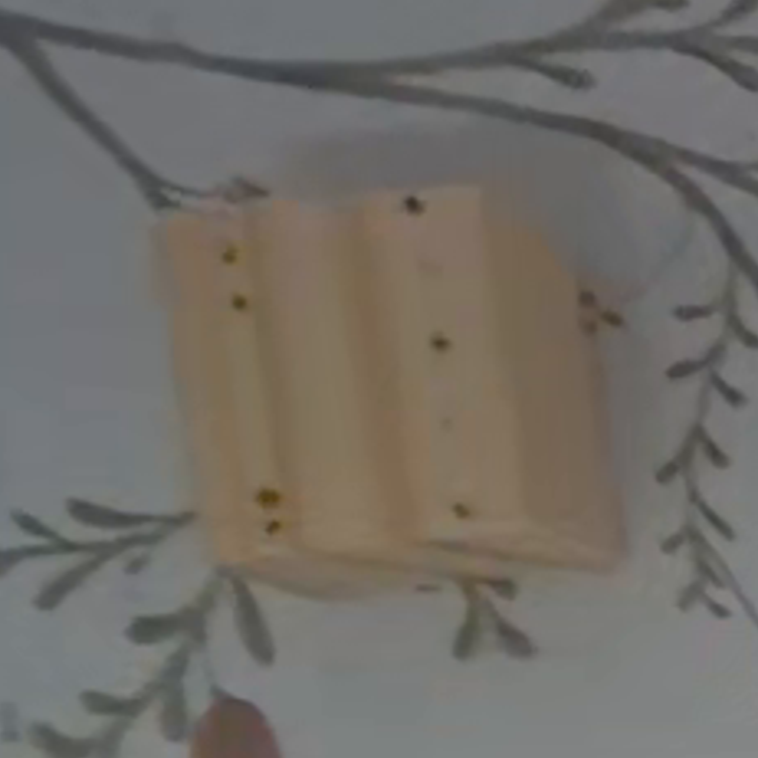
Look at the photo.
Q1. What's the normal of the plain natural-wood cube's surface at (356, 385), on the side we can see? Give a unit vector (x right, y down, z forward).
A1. [-0.54, -0.23, -0.81]

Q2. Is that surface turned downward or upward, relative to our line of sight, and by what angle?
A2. upward by 15°

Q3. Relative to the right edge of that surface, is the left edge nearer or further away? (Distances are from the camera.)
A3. further away

